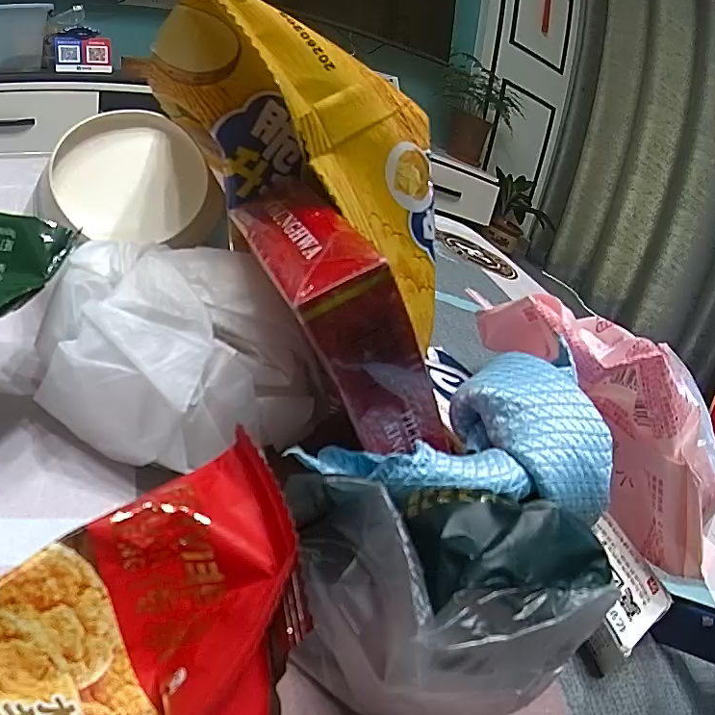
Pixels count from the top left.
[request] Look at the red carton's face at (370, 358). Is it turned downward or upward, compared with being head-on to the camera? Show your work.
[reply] Normal (right, down, forward): [0.32, 0.48, -0.81]
Result: downward
